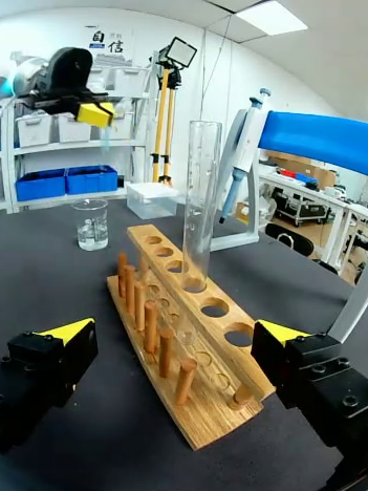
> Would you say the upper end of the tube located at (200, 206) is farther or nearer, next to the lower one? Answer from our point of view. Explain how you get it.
Ends: upper (206, 121); lower (192, 291)
Axis, lower to upper (right, down, forward): x=0.05, y=-0.87, z=-0.48
Result: nearer
